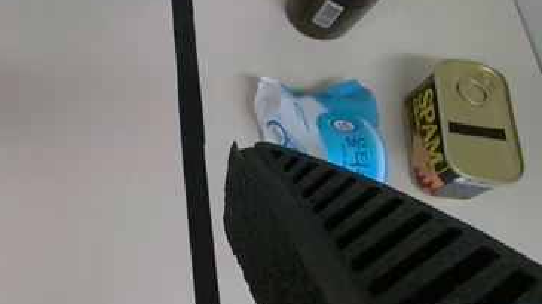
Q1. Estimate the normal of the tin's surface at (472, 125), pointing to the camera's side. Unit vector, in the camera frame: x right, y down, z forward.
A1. (0.31, -0.41, -0.86)

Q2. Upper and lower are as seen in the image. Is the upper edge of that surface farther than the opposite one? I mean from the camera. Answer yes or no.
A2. yes

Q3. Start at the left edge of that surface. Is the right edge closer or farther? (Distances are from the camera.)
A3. farther

